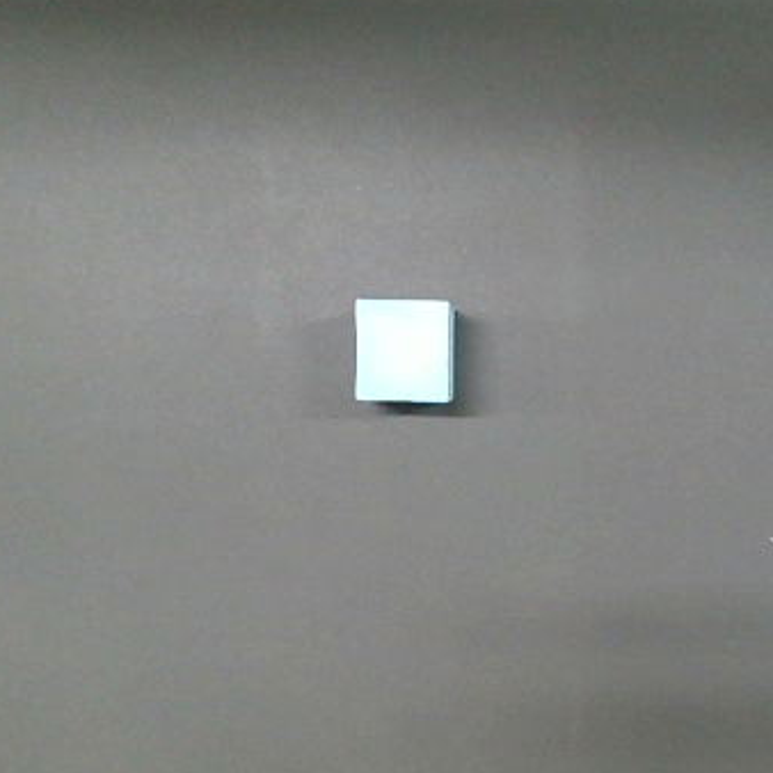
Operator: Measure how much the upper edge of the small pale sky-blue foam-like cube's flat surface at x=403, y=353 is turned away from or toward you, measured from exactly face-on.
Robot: 3 degrees away from me
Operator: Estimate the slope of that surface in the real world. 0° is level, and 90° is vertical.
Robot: 1 degree
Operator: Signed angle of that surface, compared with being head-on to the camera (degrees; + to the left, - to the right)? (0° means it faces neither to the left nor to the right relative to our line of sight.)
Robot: 6
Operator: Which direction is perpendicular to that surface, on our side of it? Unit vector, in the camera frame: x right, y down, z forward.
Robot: [-0.13, -0.02, -0.99]
